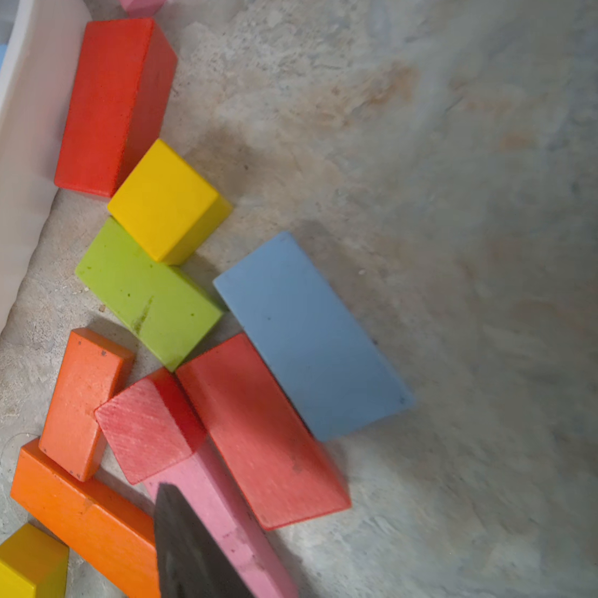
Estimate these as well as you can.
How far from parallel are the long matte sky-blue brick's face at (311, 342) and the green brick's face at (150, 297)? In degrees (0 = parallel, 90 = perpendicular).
1 degree
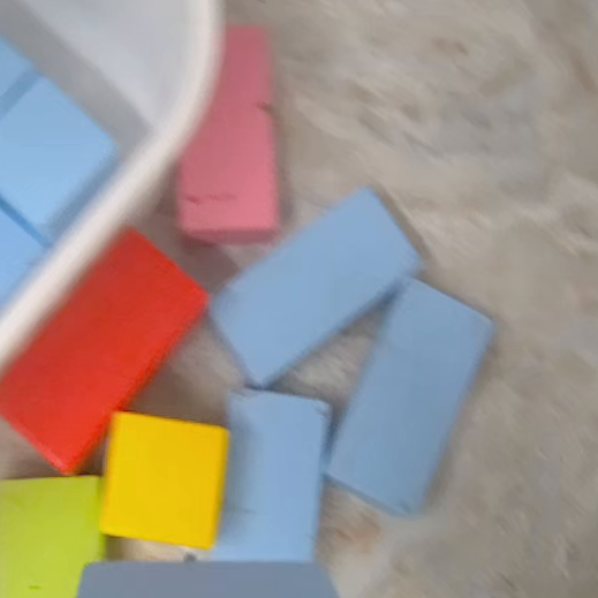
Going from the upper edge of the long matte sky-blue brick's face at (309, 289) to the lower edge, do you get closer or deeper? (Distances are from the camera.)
closer
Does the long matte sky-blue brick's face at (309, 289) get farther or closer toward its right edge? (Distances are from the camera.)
farther
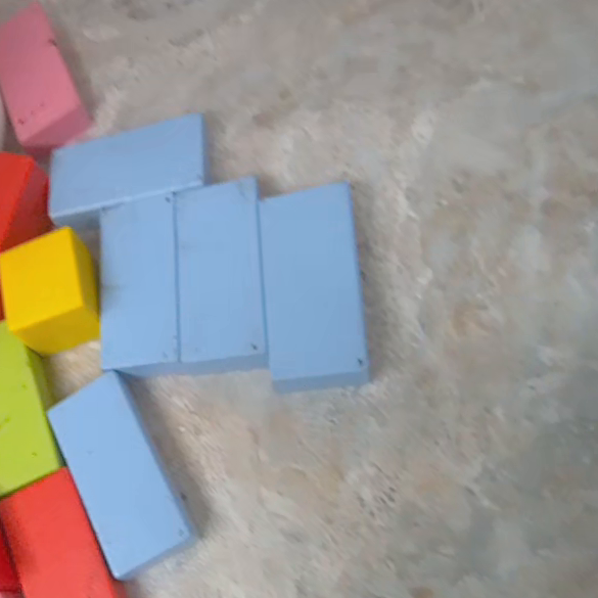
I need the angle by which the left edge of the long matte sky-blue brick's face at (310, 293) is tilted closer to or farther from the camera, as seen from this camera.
6 degrees farther from the camera
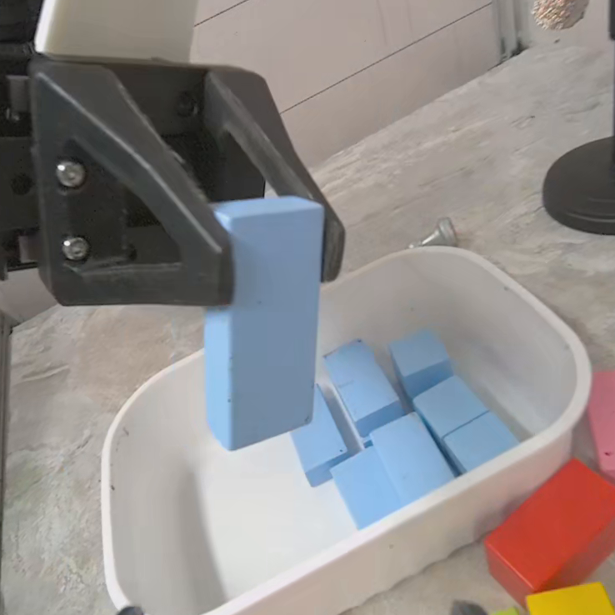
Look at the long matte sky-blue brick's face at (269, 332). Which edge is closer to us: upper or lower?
the upper edge
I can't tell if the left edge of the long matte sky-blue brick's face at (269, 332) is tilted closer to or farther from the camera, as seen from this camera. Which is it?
closer to the camera
